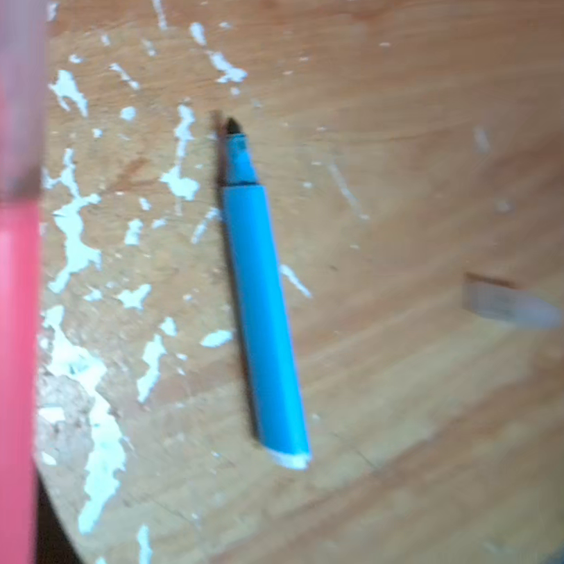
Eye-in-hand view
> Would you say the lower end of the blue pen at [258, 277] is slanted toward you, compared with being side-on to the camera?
No
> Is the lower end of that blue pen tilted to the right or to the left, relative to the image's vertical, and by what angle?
To the right by 10 degrees
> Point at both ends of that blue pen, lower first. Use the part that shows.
[291, 468] and [230, 118]
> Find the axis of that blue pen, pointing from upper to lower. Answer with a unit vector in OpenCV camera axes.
(0.08, 0.98, 0.19)
